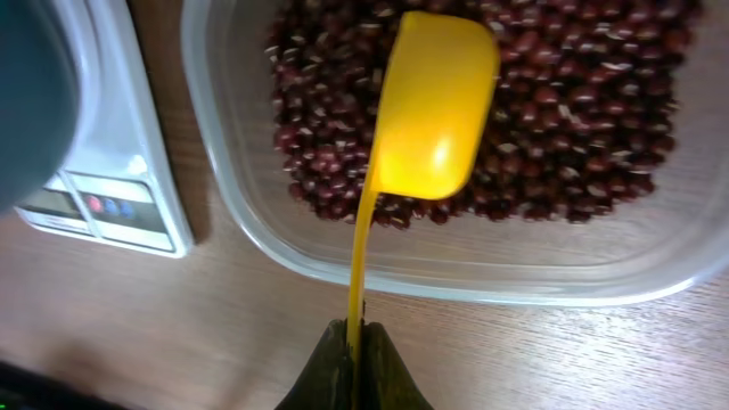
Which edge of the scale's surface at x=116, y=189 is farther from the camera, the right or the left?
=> left
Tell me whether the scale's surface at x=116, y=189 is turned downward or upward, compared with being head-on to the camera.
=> down
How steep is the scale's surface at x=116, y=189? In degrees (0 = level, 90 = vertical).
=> 5 degrees
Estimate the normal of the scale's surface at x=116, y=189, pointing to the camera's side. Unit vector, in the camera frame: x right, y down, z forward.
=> x=-0.29, y=0.51, z=-0.81
